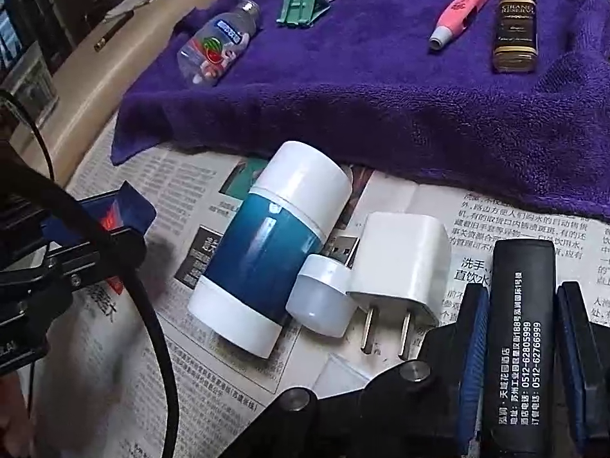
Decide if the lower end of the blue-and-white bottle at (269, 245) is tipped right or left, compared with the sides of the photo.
Left
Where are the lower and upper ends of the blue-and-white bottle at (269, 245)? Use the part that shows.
(226, 341) and (322, 152)
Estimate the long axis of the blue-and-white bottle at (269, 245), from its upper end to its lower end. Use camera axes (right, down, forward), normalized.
(-0.48, 0.86, -0.18)
